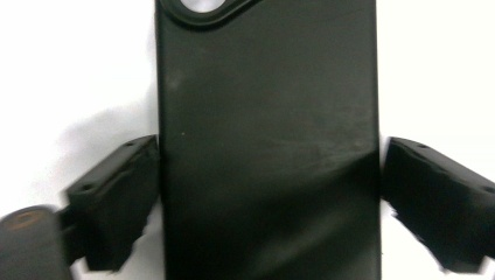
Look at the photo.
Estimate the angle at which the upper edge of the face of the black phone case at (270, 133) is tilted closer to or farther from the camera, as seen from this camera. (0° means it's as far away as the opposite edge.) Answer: 2 deg closer
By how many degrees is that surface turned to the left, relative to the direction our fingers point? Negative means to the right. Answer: -1
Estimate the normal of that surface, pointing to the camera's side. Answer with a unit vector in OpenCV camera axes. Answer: [0.01, 0.06, -1.00]
